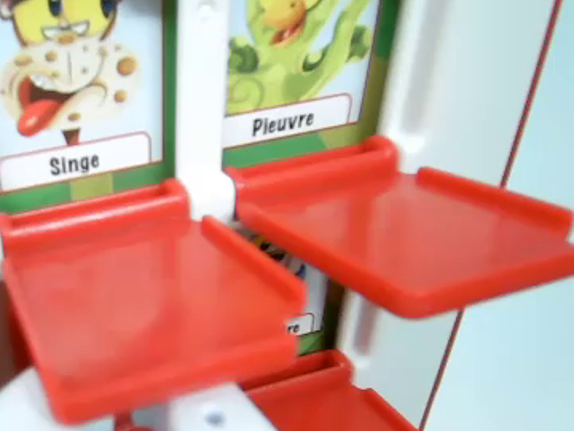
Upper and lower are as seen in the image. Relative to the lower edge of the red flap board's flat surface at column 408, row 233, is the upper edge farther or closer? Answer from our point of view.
Farther.
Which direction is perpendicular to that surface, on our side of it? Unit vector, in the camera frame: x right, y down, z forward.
x=0.05, y=-0.94, z=-0.35
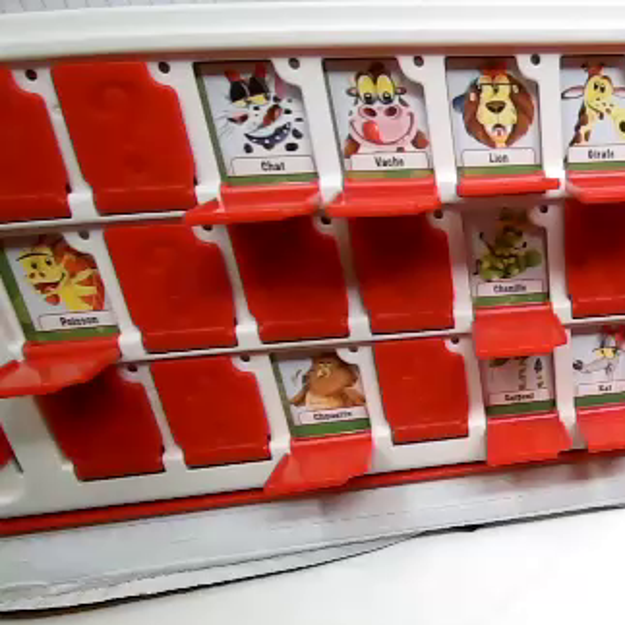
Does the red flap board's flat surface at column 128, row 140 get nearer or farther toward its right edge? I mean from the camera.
Nearer.
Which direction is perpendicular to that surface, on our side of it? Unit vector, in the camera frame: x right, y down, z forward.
x=-0.16, y=0.31, z=-0.94
